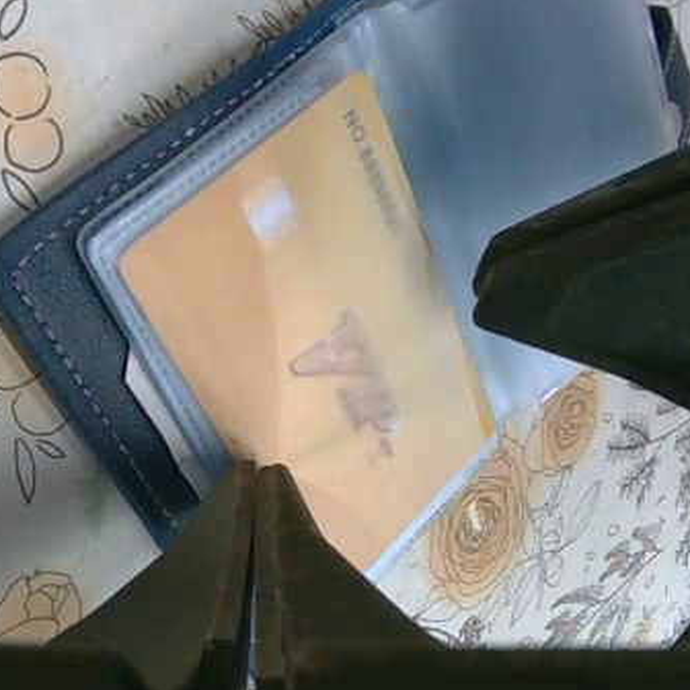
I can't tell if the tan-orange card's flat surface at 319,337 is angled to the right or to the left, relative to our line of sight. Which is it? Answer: right
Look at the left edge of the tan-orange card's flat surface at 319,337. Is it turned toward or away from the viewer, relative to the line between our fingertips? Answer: toward
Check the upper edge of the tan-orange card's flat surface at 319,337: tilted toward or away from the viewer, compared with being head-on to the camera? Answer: toward
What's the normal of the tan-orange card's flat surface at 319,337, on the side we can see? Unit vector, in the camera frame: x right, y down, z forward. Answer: x=0.69, y=0.17, z=-0.71
